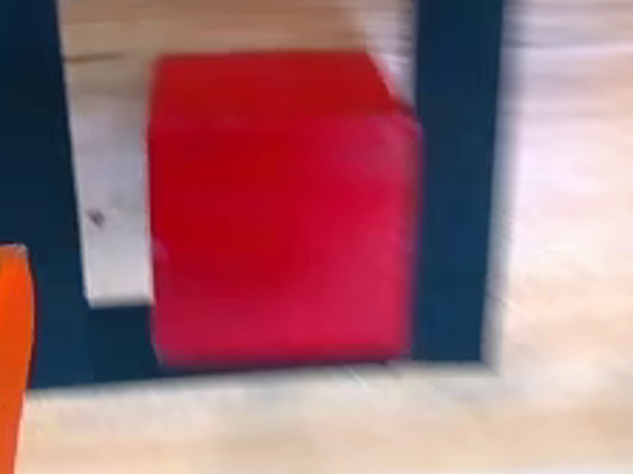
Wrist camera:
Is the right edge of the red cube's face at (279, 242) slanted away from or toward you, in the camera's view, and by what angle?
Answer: 5 degrees away
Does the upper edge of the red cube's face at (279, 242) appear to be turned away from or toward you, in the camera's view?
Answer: Toward
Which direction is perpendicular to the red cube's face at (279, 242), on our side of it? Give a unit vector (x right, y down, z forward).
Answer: [0.12, 0.39, -0.91]
